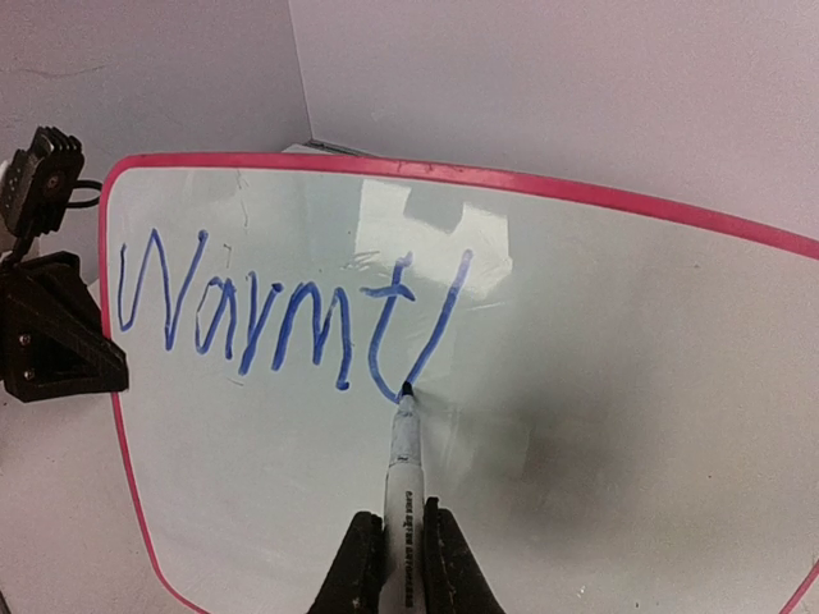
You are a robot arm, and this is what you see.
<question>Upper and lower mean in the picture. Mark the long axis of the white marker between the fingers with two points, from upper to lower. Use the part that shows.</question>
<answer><407, 383> and <402, 613></answer>
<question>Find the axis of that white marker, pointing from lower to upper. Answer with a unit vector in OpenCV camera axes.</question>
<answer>(0.00, -0.26, 0.97)</answer>
